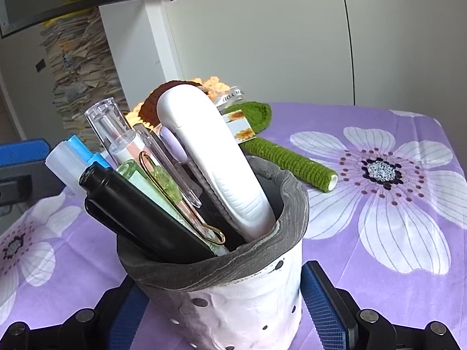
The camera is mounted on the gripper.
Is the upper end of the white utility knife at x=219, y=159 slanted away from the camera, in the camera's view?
no
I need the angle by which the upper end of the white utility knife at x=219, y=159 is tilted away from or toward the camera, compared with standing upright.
10° away from the camera
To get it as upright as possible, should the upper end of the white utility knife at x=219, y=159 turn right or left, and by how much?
turn it 18° right
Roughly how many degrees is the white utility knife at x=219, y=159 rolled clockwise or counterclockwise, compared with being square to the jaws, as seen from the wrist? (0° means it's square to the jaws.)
31° counterclockwise
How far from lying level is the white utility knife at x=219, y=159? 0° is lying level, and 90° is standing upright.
70°
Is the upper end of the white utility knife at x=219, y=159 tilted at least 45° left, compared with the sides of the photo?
no
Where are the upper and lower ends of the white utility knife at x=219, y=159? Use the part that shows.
x=172, y=87 and x=266, y=233
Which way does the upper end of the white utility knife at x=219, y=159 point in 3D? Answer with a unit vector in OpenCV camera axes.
[-0.50, -0.79, -0.36]
